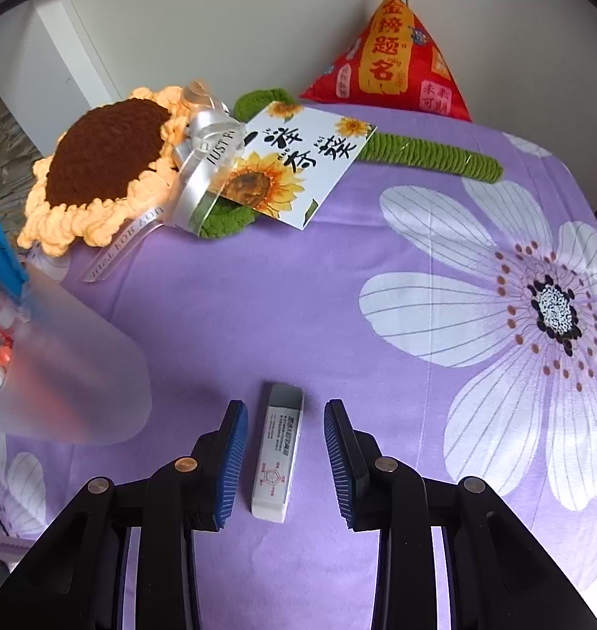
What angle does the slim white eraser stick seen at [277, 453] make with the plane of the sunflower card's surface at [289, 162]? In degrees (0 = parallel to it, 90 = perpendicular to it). 7°
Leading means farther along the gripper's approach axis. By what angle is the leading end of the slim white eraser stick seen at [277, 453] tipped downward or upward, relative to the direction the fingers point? upward by 55°
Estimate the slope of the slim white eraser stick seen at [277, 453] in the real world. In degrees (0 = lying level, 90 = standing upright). 0°
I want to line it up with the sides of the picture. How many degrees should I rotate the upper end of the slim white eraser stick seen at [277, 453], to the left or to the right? turn it to the left by 9°
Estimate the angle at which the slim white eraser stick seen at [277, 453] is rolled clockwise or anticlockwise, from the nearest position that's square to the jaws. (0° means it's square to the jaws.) clockwise by 10°
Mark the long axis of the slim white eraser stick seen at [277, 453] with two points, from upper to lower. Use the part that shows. [288, 384] and [266, 521]
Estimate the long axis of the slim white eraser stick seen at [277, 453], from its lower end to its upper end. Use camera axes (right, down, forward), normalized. (0.13, -0.91, 0.40)
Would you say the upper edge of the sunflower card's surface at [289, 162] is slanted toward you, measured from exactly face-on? no
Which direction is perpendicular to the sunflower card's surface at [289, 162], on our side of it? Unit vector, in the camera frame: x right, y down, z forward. (-0.06, -0.30, -0.95)
